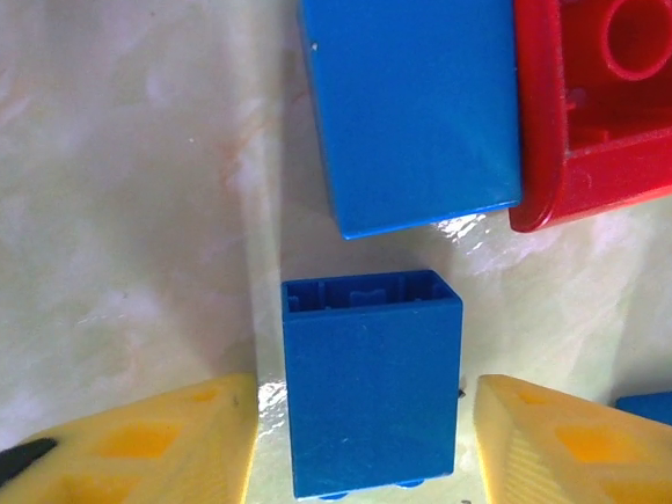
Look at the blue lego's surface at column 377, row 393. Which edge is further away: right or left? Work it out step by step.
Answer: Normal (right, down, forward): x=0.13, y=0.30, z=-0.95
Result: Right.
